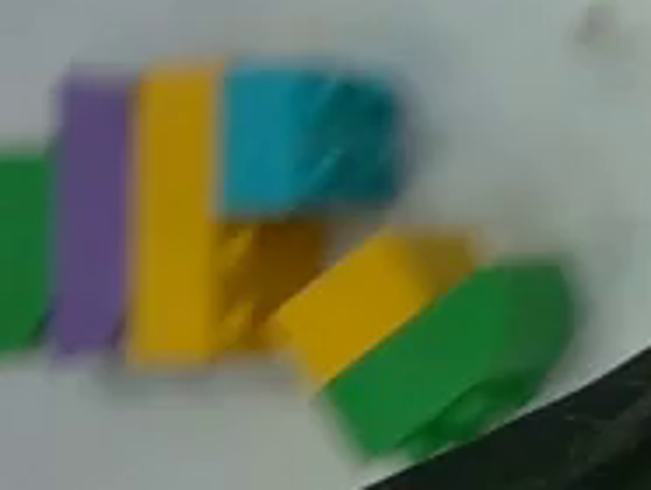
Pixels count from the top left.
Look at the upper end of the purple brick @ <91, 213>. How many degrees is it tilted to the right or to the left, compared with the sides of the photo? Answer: To the right by 3°
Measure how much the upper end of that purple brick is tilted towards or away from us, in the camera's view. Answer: Away from us by 1°
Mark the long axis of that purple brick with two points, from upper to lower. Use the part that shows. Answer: <98, 77> and <84, 352>
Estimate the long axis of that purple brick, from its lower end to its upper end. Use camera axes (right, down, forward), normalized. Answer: x=0.01, y=-1.00, z=-0.01
